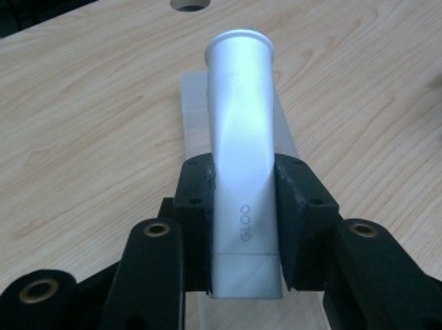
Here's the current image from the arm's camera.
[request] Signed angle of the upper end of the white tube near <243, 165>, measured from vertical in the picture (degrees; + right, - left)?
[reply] -2
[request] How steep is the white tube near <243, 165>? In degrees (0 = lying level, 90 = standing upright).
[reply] 17°
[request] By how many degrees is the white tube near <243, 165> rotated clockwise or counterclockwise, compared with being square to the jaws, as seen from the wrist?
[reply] 1° counterclockwise
